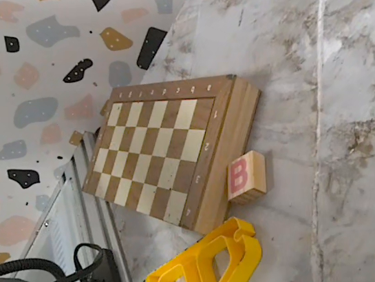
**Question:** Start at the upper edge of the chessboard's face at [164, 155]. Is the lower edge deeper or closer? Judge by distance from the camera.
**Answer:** Closer

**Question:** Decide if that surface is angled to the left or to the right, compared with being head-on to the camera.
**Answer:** Left

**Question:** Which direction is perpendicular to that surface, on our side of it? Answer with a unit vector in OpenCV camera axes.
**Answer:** x=-0.80, y=-0.33, z=-0.51

